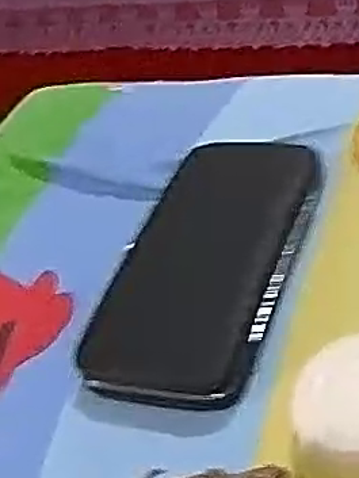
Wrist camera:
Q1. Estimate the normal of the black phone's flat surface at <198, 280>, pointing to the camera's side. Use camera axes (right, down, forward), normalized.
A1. (-0.29, -0.74, -0.60)

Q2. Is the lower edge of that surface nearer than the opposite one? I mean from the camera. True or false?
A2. true

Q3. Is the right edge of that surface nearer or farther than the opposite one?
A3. nearer

